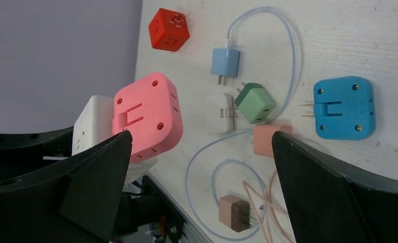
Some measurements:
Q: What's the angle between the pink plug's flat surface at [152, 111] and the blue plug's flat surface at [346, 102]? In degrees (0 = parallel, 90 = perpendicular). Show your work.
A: Normal (right, down, forward): [-0.48, -0.34, -0.81]
Other normal: [-0.81, 0.04, -0.58]
Result: 32 degrees
